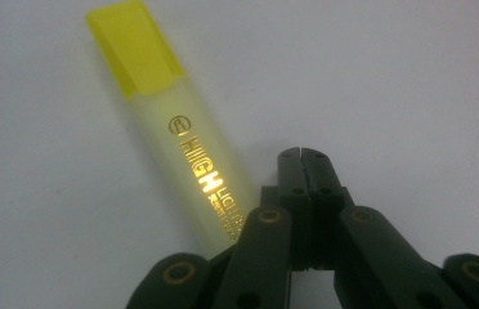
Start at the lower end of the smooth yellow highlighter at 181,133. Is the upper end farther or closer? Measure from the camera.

farther

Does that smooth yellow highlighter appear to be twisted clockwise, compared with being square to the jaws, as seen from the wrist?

no

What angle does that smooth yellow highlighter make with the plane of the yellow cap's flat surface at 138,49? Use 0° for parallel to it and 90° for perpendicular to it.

7 degrees

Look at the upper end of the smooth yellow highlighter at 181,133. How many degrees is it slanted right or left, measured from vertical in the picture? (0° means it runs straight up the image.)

left by 28 degrees

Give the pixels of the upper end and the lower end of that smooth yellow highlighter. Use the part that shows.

112,4 and 239,240

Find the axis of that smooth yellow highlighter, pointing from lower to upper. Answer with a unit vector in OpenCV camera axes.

[-0.48, -0.87, 0.14]

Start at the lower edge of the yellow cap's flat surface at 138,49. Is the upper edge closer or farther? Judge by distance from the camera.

farther

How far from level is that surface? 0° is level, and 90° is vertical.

12 degrees

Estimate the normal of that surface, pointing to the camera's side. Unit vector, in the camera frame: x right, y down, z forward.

[0.17, -0.11, -0.98]

